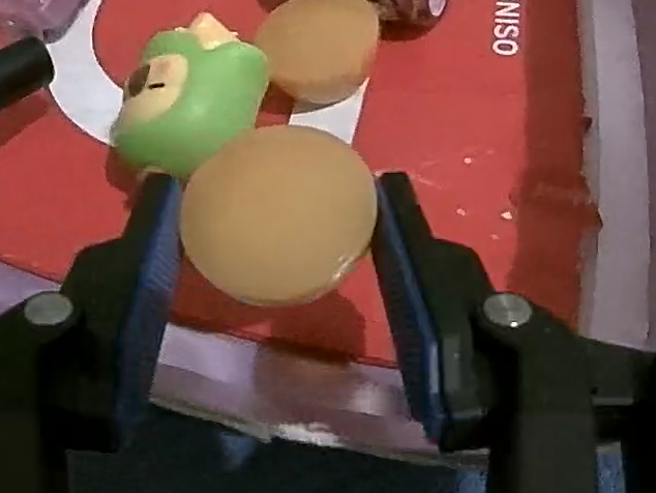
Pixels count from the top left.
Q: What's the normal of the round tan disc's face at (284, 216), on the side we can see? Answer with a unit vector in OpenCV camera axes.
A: (-0.10, -0.40, -0.91)
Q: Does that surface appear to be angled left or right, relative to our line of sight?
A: Left.
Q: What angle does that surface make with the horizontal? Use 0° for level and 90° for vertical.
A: 2 degrees.
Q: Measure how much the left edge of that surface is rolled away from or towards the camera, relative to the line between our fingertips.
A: 10 degrees away.
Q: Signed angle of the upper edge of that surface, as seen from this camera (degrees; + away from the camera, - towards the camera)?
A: 27
